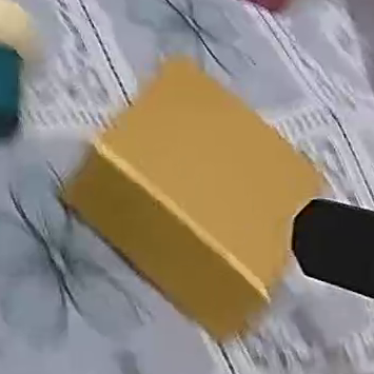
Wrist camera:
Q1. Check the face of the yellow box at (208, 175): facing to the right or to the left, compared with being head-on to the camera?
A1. To the right.

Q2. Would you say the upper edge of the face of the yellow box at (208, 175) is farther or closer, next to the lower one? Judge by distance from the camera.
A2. Farther.

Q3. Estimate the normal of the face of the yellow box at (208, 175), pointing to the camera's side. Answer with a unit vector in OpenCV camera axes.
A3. (0.48, -0.59, -0.65)

